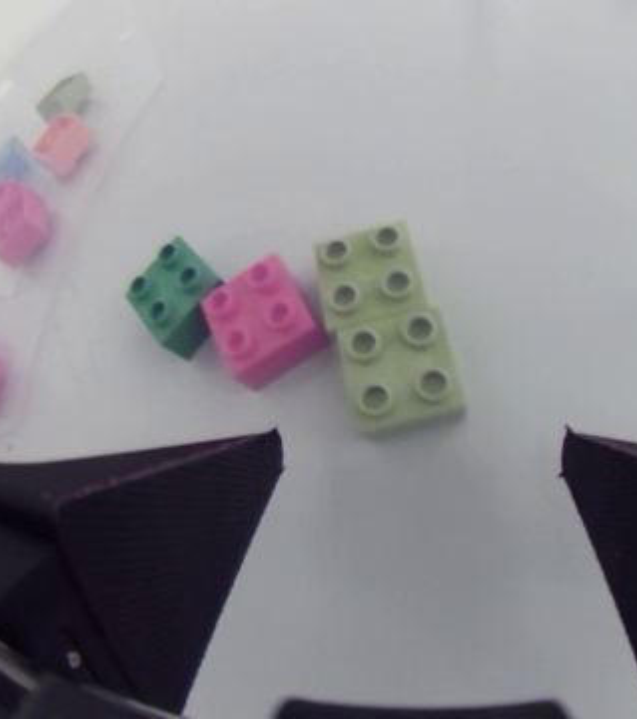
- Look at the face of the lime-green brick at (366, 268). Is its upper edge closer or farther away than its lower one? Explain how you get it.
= Normal (right, down, forward): (-0.28, -0.27, -0.92)
Result: farther away
